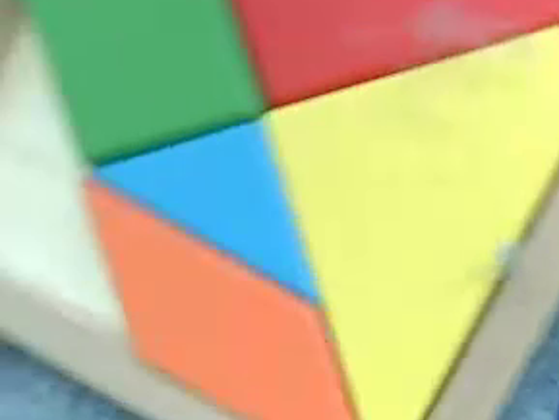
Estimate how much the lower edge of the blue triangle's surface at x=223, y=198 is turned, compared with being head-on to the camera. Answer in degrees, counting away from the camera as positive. -5
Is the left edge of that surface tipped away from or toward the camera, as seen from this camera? away
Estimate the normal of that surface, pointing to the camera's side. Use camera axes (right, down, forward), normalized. (-0.42, -0.08, -0.90)
